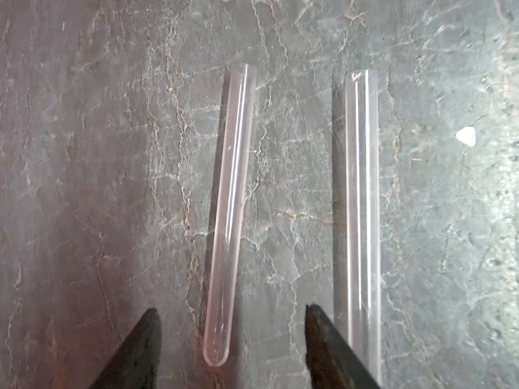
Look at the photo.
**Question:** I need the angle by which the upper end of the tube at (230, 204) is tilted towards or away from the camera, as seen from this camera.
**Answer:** 3° towards

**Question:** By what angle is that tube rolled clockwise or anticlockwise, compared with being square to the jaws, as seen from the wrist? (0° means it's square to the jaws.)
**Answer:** 7° clockwise

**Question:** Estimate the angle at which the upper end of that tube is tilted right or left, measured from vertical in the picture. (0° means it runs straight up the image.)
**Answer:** 5° right

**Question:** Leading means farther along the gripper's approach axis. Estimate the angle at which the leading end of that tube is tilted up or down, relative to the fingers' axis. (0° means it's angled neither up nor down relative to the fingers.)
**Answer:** 57° up

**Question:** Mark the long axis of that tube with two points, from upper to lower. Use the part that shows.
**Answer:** (243, 64) and (215, 366)

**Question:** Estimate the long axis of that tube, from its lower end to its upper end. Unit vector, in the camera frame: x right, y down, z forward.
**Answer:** x=0.09, y=-1.00, z=0.00

